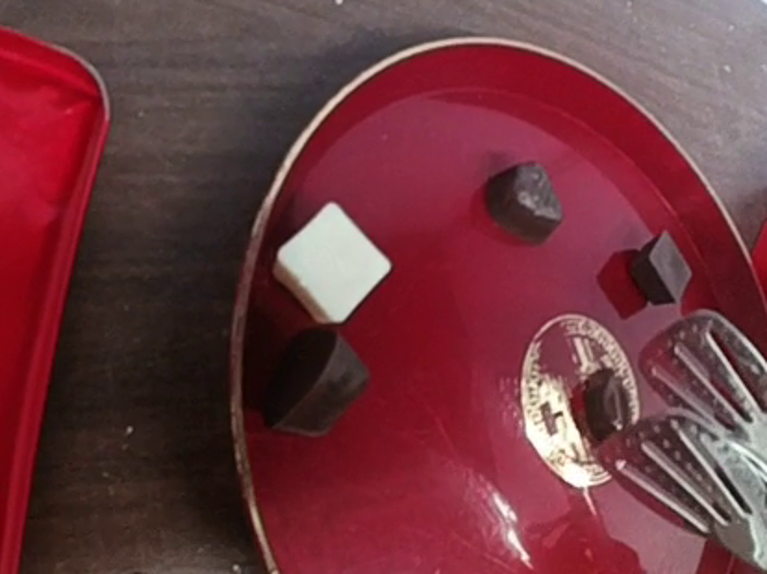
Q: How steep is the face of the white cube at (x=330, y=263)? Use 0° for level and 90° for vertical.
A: 2°
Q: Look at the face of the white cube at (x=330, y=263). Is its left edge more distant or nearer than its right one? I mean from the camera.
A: nearer
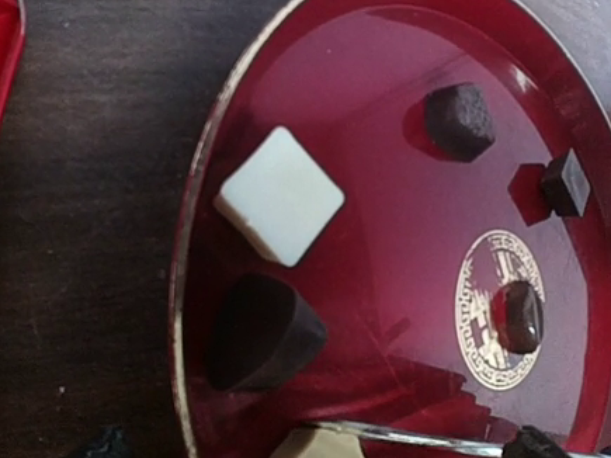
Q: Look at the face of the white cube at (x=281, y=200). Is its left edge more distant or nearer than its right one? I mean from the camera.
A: nearer
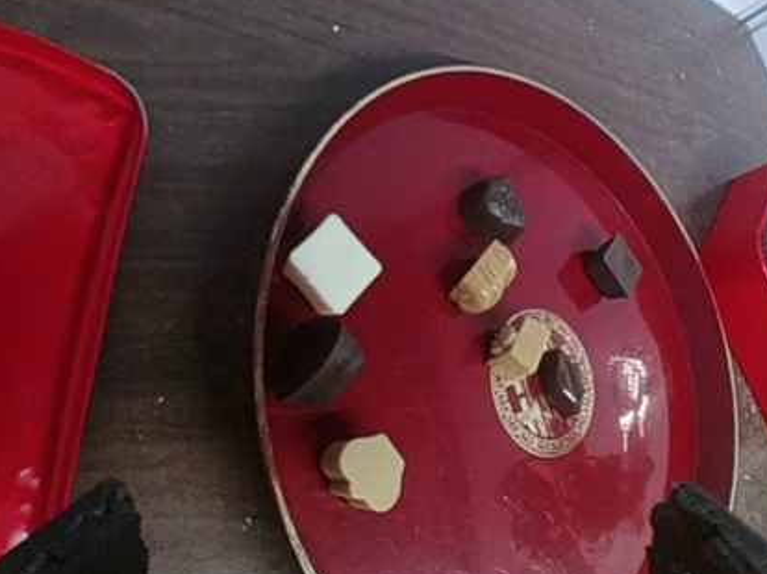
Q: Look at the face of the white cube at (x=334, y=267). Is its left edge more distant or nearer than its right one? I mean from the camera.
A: nearer
